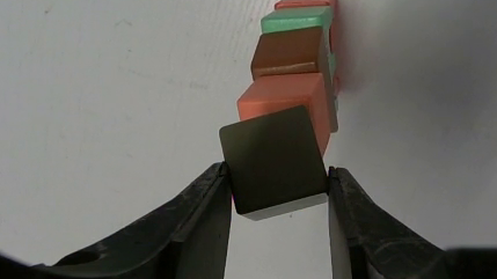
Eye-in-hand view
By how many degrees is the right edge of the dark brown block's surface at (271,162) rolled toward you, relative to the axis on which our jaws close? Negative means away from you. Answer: 2
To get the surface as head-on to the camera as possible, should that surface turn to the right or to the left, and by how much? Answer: Turn it 6° to the right
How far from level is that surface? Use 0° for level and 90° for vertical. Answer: 32°
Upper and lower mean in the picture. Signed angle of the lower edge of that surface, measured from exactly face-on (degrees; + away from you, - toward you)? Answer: -3
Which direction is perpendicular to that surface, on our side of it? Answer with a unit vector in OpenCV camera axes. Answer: (-0.15, -0.11, -0.98)
